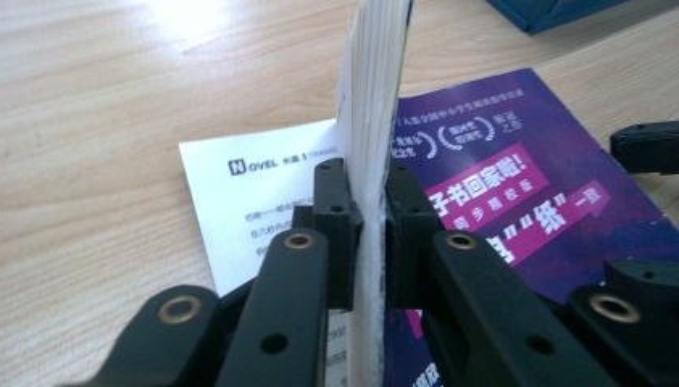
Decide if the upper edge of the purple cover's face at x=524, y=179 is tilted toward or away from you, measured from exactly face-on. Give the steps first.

Normal (right, down, forward): [0.14, -0.49, -0.86]
Result: Away from me

